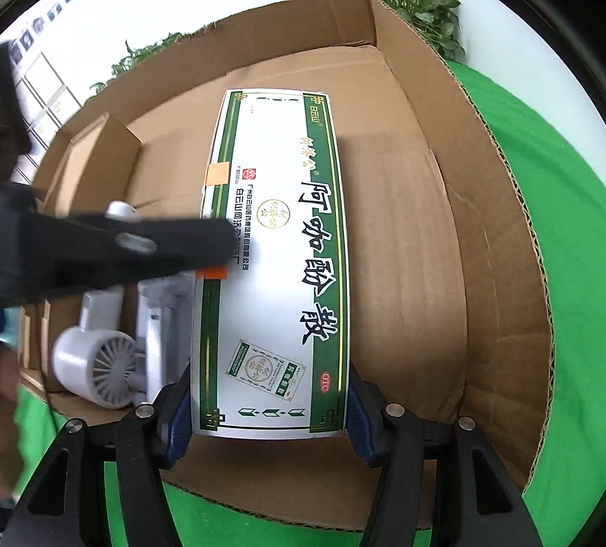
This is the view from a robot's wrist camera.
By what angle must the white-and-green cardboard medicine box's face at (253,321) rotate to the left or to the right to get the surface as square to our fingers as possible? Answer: 0 degrees
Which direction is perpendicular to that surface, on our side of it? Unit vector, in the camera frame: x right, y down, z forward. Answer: [0.13, -0.24, -0.96]
